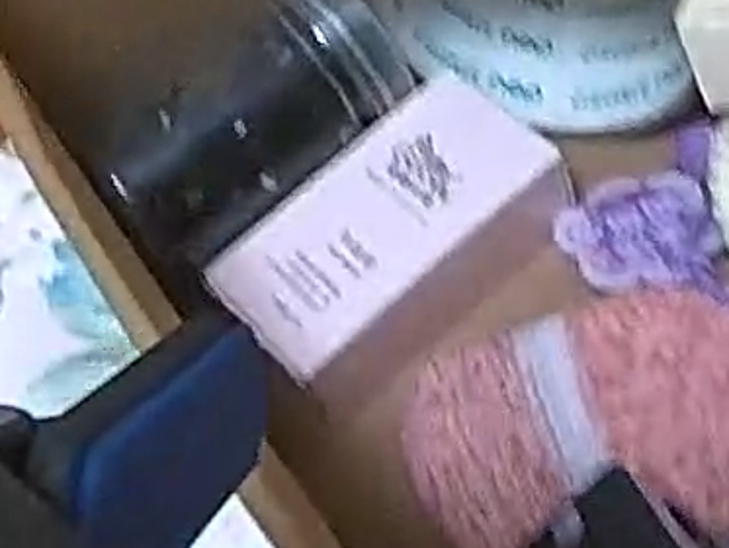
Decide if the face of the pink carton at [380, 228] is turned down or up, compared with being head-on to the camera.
Up.
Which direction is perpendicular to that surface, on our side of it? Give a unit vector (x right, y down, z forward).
x=-0.19, y=-0.49, z=-0.85
